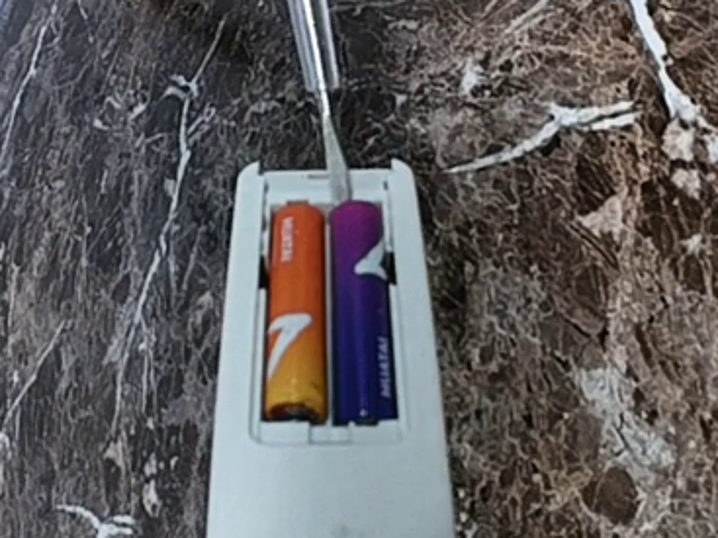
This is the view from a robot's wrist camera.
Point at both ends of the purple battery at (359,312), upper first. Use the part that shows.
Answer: (352,202) and (366,423)
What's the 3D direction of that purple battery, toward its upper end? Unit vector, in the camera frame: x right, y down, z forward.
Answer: [-0.06, -0.82, 0.57]
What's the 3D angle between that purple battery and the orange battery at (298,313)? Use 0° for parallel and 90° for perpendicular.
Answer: 2°
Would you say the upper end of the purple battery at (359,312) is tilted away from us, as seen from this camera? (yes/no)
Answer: yes
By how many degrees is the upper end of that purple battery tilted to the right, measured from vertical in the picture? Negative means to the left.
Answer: -4
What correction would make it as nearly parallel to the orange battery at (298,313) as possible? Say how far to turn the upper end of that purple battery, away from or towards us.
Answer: 0°
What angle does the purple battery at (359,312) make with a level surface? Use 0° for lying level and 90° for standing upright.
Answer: 11°
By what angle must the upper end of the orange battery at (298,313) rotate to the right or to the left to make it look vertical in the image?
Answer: turn it left by 1°
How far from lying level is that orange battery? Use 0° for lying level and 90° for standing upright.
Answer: 12°
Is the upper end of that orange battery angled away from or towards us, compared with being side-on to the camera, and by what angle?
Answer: away by 32°
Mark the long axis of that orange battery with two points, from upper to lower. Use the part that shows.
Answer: (301,204) and (295,423)
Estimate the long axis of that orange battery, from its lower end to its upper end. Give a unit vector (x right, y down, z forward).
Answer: [-0.03, -0.82, 0.58]
